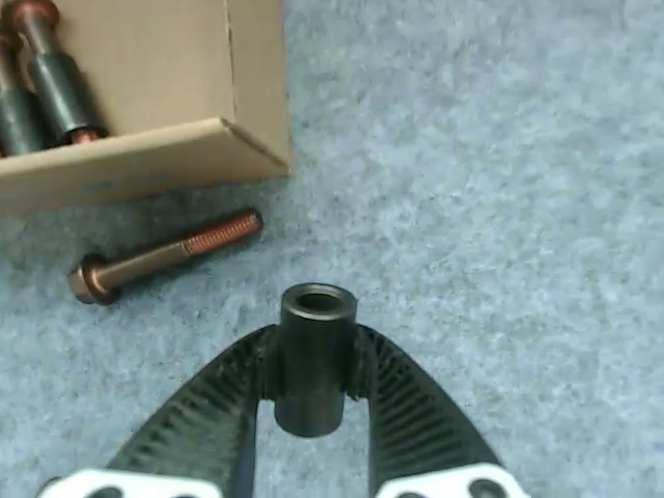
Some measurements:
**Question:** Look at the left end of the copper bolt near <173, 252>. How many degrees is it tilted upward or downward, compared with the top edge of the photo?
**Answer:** 21° down

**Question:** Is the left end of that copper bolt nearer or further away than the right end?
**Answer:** further away

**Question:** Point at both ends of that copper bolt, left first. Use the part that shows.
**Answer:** <72, 291> and <262, 218>

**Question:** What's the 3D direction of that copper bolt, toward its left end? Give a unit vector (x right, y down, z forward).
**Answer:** (-0.93, 0.34, 0.15)

